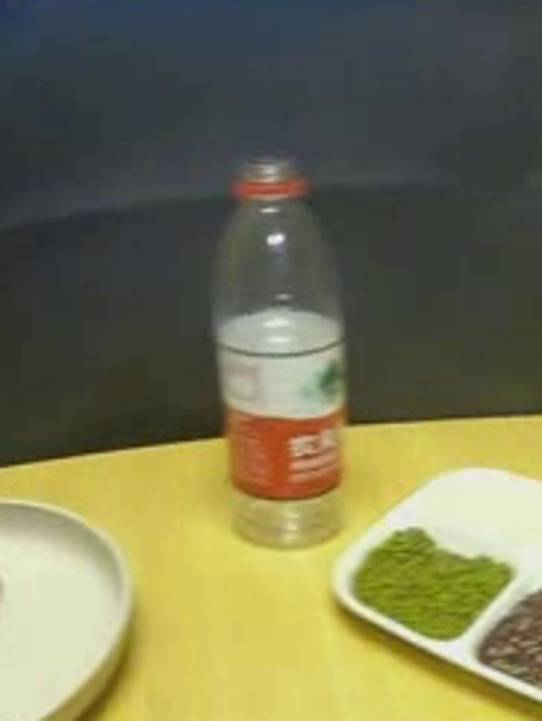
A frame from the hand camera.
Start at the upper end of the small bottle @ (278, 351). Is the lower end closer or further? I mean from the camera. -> Further
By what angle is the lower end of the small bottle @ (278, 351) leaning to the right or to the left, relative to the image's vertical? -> To the right by 3 degrees
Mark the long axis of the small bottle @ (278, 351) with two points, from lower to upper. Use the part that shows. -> (284, 546) and (266, 159)
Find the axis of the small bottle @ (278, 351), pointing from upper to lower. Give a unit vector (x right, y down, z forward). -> x=0.03, y=0.97, z=0.24
